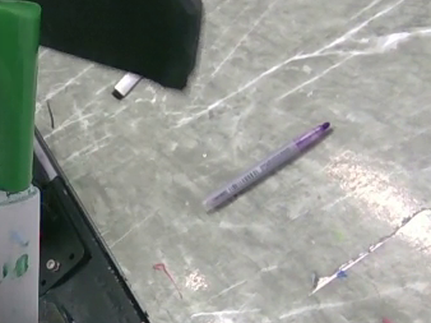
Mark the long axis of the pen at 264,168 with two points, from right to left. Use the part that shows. 330,125 and 205,207
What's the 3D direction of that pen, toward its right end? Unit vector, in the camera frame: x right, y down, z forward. [0.81, -0.58, -0.09]
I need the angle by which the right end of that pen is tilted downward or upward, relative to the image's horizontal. up by 33 deg
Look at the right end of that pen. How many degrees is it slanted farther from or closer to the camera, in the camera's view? closer by 2 deg
